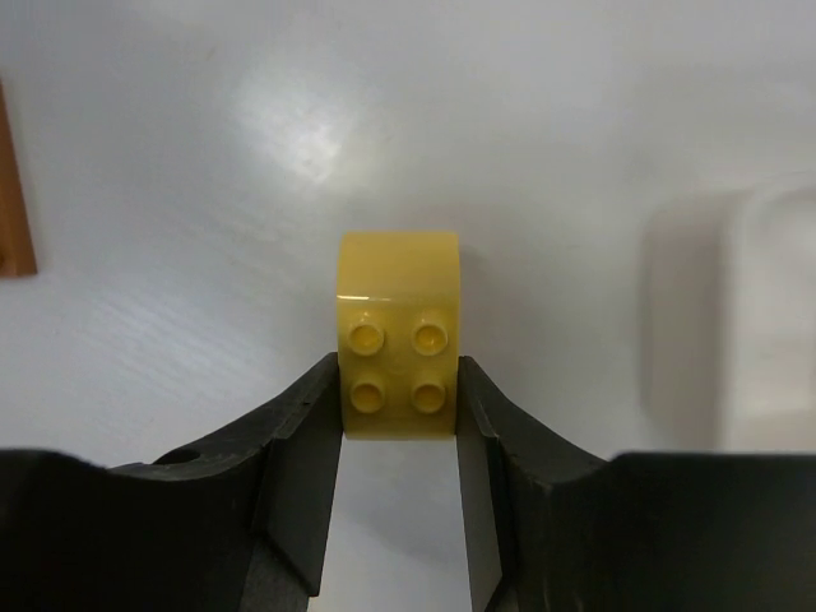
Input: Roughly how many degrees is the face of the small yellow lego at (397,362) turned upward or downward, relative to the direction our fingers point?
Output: 38 deg upward
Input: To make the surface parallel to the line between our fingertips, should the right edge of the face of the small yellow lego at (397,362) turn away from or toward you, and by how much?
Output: turn it 7 deg toward me
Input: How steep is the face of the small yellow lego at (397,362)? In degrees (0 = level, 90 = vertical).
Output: 3 deg
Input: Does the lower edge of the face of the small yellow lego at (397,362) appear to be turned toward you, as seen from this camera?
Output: no
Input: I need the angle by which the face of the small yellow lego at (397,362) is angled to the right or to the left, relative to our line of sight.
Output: 5 deg to the right
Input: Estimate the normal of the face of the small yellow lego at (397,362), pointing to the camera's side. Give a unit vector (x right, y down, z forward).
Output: x=0.10, y=0.22, z=-0.97
